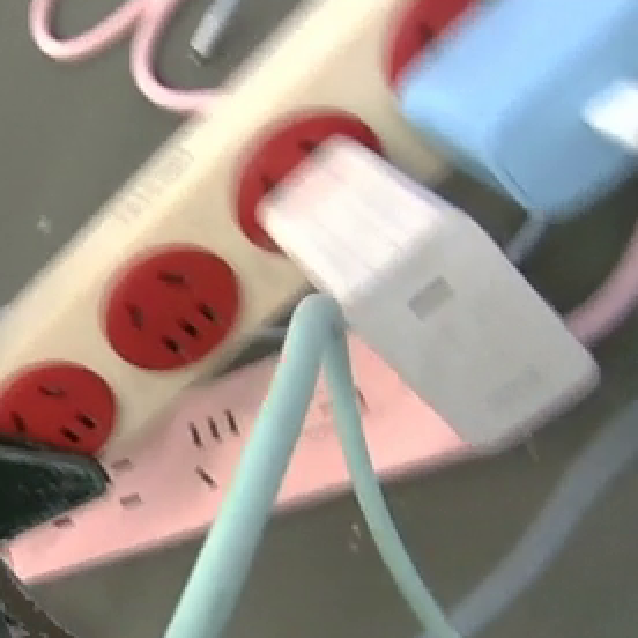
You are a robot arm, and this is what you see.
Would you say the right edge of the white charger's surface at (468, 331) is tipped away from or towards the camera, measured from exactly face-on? away
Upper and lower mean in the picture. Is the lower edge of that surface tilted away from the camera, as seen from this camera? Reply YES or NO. YES
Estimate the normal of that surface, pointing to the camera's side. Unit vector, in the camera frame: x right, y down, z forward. x=0.45, y=0.39, z=-0.80
